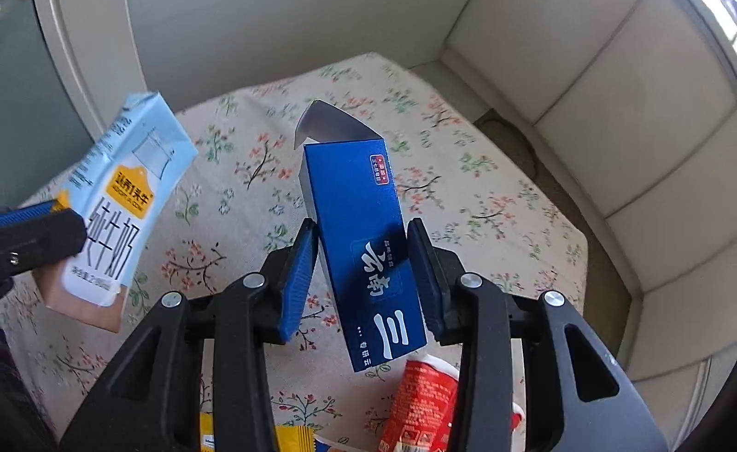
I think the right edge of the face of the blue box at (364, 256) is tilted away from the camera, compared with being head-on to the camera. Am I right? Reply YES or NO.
YES

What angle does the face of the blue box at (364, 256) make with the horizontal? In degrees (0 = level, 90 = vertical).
16°

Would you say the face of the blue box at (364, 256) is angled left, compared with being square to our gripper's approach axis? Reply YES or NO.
NO

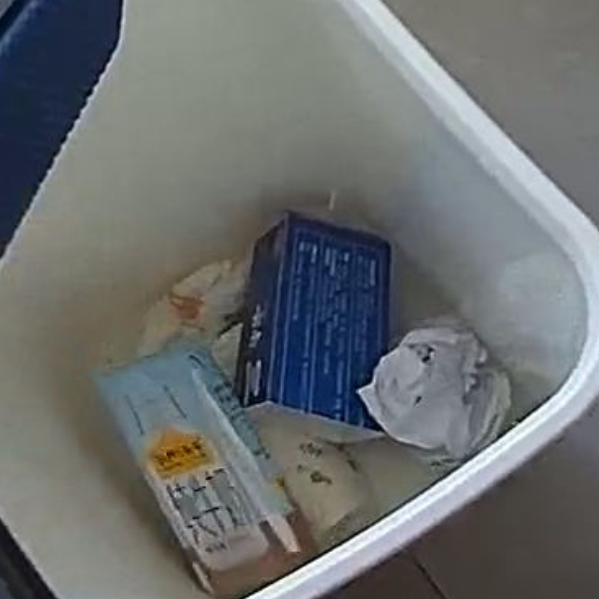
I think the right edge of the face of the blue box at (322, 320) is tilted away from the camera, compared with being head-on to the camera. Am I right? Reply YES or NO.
YES

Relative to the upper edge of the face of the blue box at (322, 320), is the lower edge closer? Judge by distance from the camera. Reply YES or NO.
YES

